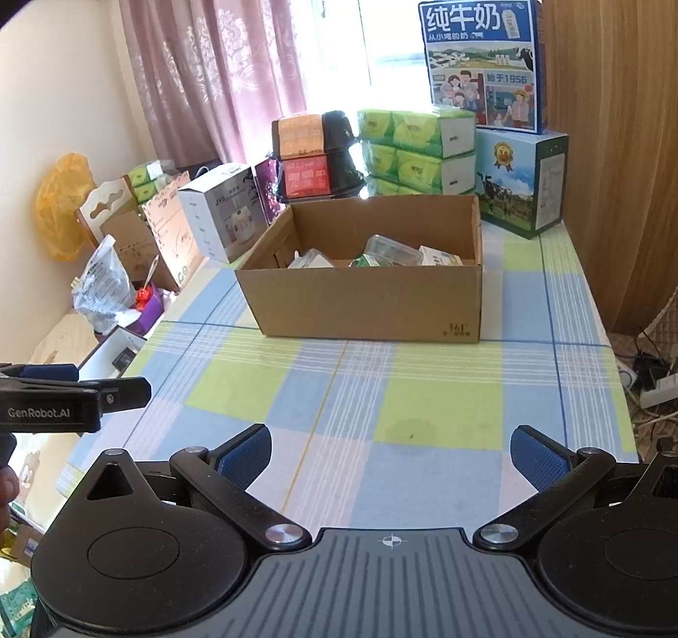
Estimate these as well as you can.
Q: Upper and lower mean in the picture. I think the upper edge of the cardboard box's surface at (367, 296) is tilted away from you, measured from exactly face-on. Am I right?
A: No
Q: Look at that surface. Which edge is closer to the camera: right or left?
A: Right
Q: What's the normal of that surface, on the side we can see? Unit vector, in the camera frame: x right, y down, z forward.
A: [-0.25, 0.69, -0.68]
